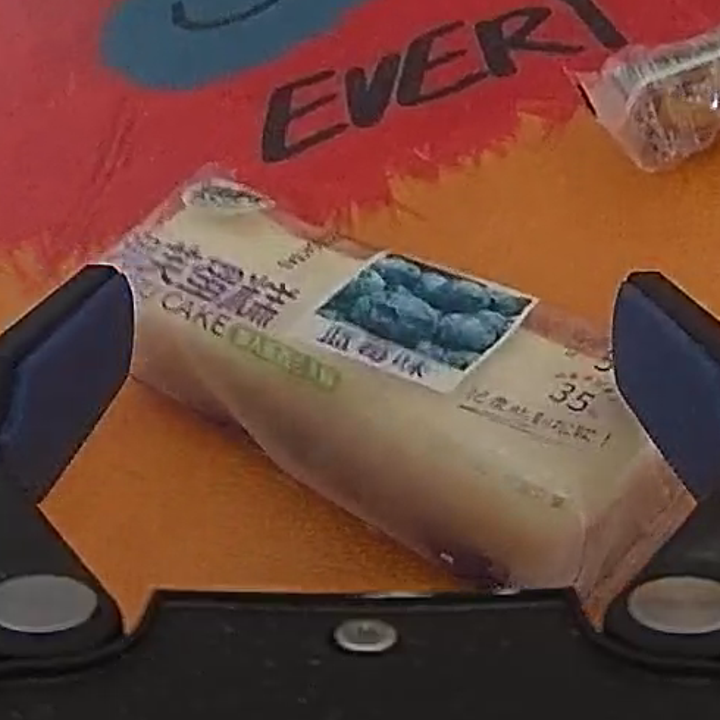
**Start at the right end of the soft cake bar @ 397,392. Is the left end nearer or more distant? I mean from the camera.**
more distant

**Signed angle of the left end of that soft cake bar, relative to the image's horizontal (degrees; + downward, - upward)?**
-29

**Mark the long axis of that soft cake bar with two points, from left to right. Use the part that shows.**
124,234 and 676,535

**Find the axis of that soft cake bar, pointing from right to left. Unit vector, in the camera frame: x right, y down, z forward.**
x=-0.74, y=-0.41, z=0.54

